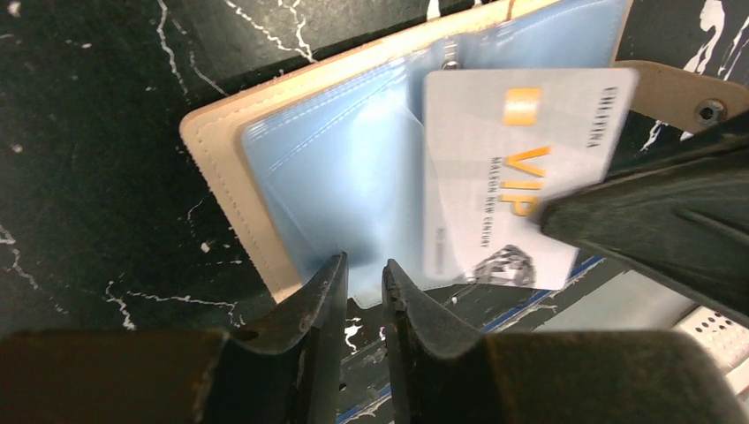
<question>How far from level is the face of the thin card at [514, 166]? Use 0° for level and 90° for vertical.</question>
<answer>39°</answer>
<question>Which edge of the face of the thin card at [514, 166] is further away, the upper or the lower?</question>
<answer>lower</answer>
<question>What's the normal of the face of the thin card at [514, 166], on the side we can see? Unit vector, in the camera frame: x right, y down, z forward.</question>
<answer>x=-0.20, y=0.58, z=-0.79</answer>
